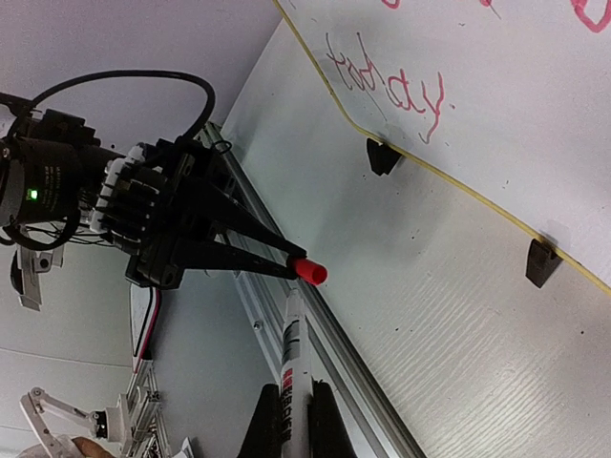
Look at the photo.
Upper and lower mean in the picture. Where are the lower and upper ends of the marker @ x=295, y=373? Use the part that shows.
x=293, y=457 and x=298, y=288
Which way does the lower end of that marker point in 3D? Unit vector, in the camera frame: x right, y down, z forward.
x=0.01, y=0.22, z=-0.98
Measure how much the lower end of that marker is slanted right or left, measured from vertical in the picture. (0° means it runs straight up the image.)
Left by 2 degrees.
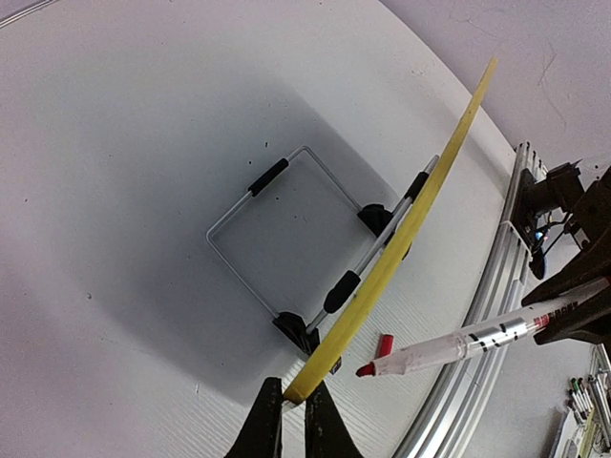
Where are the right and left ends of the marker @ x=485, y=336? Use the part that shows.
x=608, y=282 and x=357, y=373
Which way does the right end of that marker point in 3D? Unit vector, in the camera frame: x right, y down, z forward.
x=0.98, y=-0.13, z=0.12
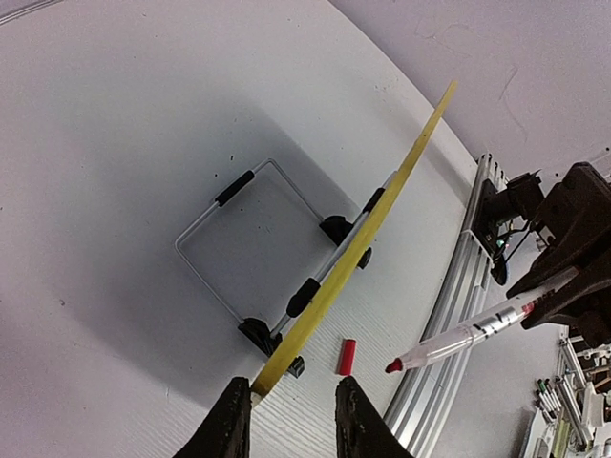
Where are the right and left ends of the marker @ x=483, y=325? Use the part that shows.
x=576, y=268 and x=386, y=371
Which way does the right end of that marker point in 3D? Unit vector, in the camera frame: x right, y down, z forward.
x=0.94, y=-0.18, z=0.29
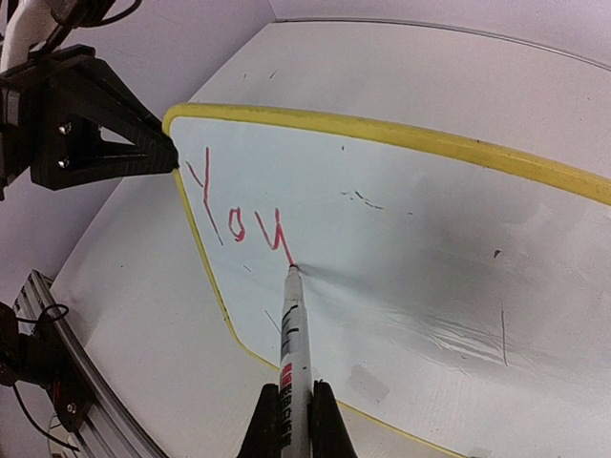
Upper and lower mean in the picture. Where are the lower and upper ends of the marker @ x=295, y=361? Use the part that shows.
x=295, y=457 and x=294, y=265
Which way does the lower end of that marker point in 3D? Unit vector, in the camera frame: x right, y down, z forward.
x=0.03, y=0.41, z=-0.91
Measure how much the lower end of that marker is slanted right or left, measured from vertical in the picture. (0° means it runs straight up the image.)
0 degrees.
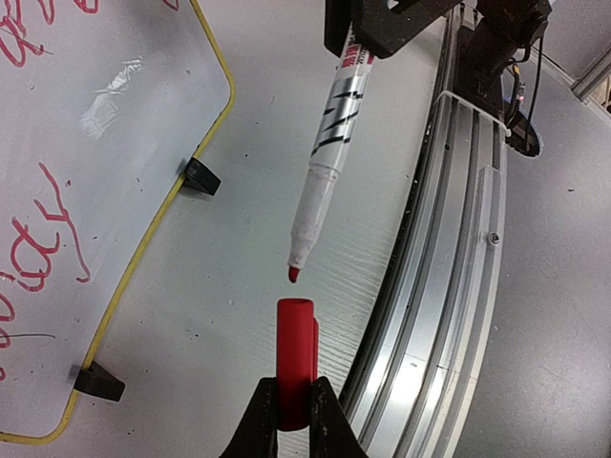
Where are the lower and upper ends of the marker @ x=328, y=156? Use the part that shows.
x=291, y=281 and x=363, y=29
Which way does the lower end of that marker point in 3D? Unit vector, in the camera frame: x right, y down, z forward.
x=-0.28, y=0.96, z=0.00
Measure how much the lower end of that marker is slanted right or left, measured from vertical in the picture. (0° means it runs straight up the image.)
Left by 16 degrees.
